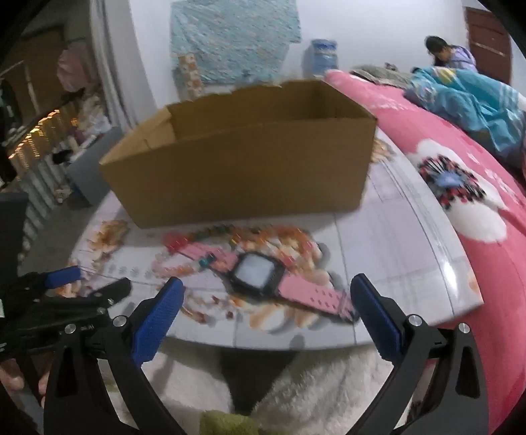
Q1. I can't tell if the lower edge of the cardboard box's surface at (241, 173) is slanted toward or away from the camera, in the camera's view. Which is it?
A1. Away

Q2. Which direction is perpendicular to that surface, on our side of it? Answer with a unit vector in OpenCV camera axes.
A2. (-0.01, 0.75, -0.66)

